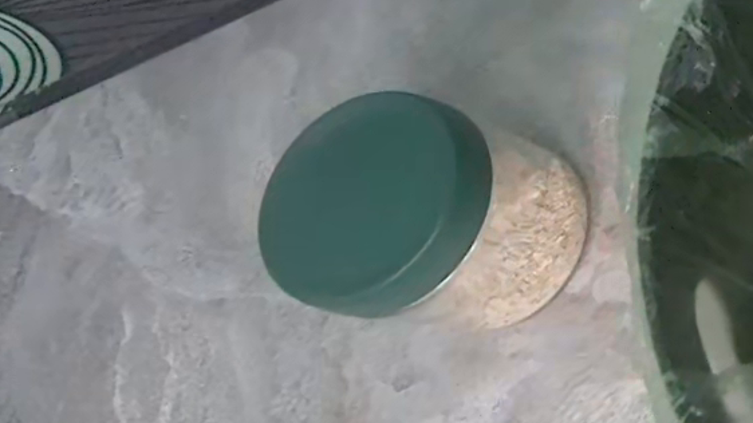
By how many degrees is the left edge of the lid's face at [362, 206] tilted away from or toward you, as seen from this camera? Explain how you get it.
Normal (right, down, forward): x=-0.58, y=-0.20, z=-0.79
Result: away from me by 37°
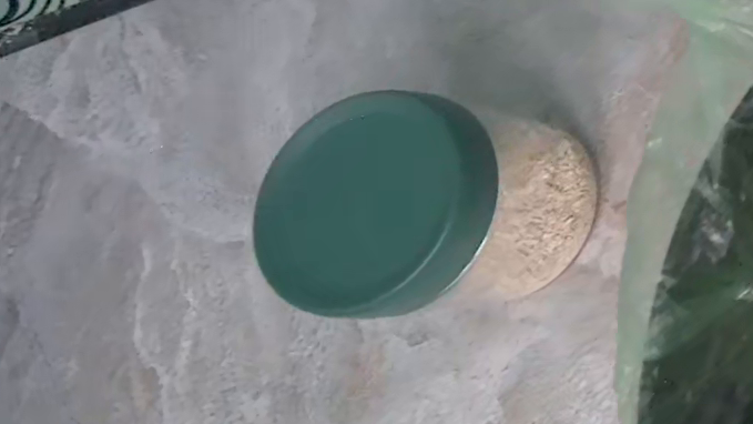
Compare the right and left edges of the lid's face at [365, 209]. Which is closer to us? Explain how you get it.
Normal (right, down, forward): x=-0.61, y=-0.04, z=-0.79
Result: the right edge
